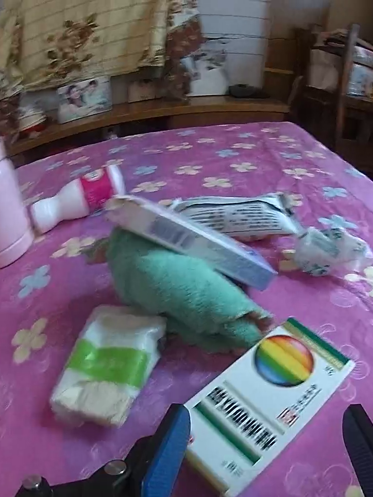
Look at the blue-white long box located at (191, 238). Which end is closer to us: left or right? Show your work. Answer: Ends: right (274, 279); left (107, 202)
Axis, left to right (right, down, forward): [0.86, 0.39, 0.34]
Result: Left.
